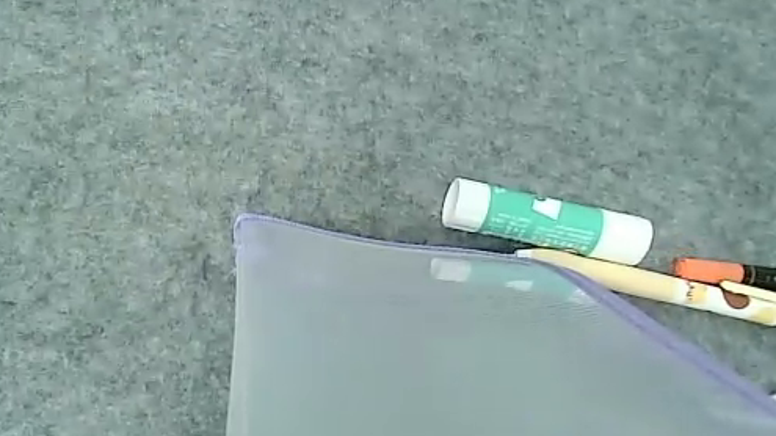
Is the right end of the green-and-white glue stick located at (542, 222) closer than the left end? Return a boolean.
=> False
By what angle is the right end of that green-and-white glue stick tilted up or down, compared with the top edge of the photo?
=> Down by 13°.
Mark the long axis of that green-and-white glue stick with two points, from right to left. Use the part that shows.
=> (650, 246) and (444, 200)
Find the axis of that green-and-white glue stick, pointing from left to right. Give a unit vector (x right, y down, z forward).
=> [0.96, 0.23, 0.18]
